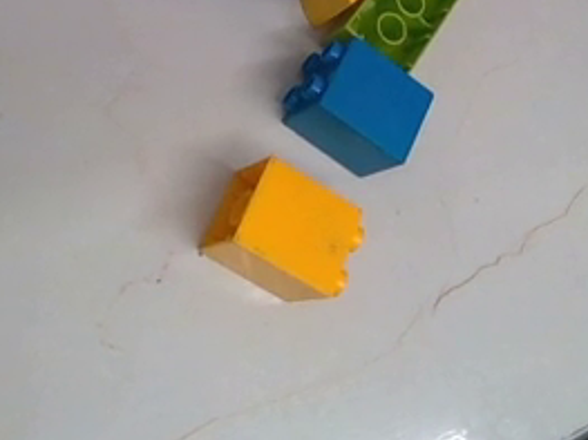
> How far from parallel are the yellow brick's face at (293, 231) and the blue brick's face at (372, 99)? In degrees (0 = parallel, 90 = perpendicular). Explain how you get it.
Normal (right, down, forward): (0.40, -0.09, -0.91)
Other normal: (0.44, -0.09, -0.90)
Result: 2 degrees.
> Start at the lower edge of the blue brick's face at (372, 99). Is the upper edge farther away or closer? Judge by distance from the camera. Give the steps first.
Normal (right, down, forward): (0.44, -0.09, -0.90)
Result: Farther away.
